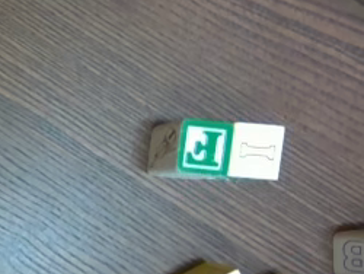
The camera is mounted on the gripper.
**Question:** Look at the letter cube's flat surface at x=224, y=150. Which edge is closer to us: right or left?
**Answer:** the left edge

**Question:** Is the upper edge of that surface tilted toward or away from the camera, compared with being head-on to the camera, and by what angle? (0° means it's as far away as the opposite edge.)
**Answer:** 6 degrees away from the camera

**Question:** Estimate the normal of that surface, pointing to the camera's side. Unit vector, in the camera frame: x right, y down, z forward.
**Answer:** x=0.52, y=-0.12, z=-0.84

